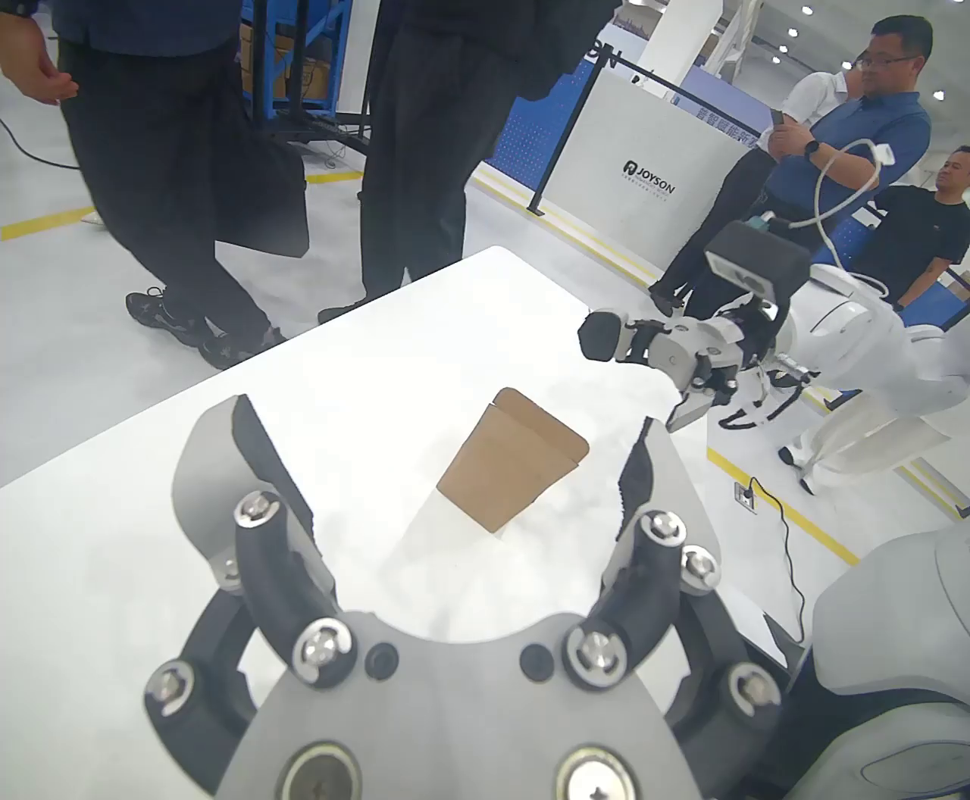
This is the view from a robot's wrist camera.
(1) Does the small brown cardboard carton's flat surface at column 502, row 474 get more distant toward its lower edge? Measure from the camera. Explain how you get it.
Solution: Normal (right, down, forward): (-0.43, 0.50, -0.75)
Result: yep
